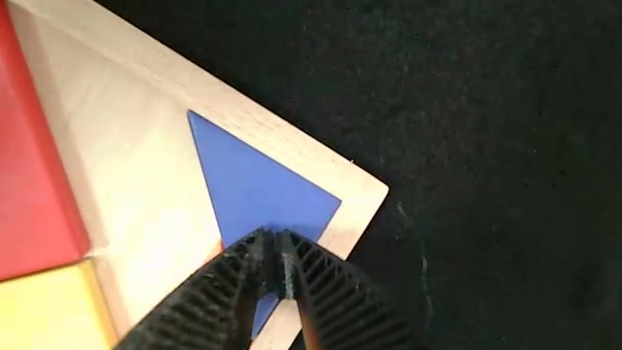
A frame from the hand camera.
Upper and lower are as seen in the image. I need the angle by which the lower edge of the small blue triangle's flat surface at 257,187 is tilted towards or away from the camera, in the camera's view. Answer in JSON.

{"direction": "away", "degrees": 11}

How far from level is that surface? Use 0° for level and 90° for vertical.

3°

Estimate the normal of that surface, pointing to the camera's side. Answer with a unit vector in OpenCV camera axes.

x=0.07, y=0.16, z=-0.99

